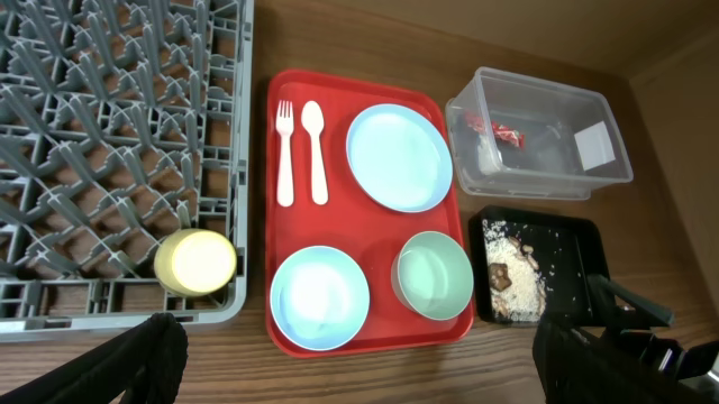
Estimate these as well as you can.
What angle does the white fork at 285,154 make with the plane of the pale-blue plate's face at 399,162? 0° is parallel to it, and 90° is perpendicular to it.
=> 1°
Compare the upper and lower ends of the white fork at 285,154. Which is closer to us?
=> Lower
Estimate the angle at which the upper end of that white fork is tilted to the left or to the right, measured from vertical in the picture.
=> 1° left
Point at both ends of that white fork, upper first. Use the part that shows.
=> 284,100 and 286,205
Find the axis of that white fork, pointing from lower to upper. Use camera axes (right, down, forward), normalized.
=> [-0.08, -0.95, 0.31]
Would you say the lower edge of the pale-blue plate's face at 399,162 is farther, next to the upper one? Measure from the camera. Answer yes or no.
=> No
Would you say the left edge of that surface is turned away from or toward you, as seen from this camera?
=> Toward
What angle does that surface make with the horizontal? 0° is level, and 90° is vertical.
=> 1°
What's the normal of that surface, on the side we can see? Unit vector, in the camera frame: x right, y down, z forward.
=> [0.36, -0.30, -0.88]
